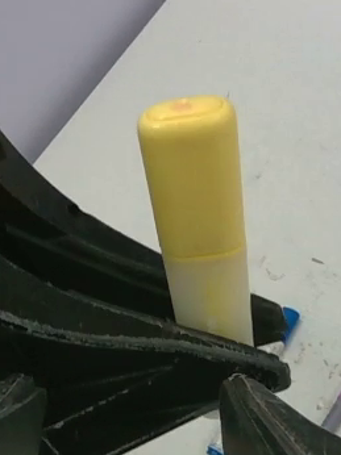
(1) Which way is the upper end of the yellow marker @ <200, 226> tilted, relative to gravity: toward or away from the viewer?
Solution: Away
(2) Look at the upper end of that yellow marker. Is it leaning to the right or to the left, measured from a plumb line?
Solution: Right
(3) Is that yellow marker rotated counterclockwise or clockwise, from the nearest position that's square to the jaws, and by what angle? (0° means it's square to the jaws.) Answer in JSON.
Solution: {"direction": "CCW", "degrees": 9}
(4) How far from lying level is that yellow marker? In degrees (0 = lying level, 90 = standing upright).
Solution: 71°
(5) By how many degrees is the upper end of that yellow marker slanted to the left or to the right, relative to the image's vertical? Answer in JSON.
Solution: {"direction": "left", "degrees": 6}
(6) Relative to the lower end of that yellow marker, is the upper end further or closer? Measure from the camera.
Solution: Closer
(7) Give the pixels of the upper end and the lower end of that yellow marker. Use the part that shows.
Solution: <187, 98> and <212, 348>
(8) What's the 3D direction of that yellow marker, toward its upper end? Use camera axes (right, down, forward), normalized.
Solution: [-0.12, -0.81, -0.58]
